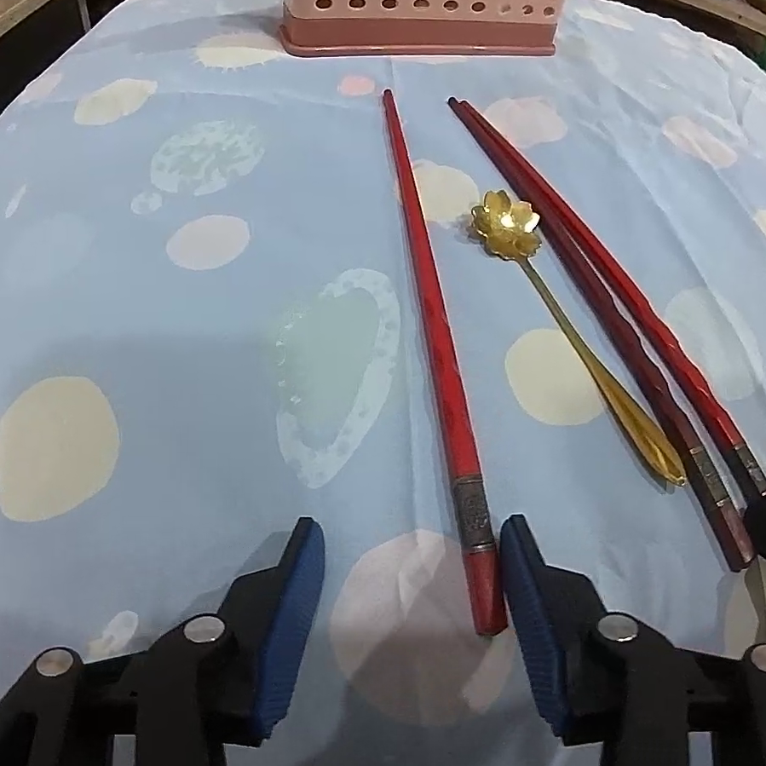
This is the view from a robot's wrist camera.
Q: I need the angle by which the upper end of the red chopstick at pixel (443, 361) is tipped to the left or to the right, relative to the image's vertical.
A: Left by 11 deg
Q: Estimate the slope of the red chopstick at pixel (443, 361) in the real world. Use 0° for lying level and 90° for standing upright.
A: 0 deg
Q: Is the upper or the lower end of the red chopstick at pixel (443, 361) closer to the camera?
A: Lower
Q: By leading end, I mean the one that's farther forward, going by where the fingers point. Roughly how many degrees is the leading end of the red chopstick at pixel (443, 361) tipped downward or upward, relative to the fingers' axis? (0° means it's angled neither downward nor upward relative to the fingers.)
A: Up by 45 deg
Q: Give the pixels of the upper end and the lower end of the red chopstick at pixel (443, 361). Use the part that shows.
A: (386, 89) and (492, 635)
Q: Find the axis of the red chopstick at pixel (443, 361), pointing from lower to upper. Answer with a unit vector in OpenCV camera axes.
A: (-0.10, -0.85, 0.51)
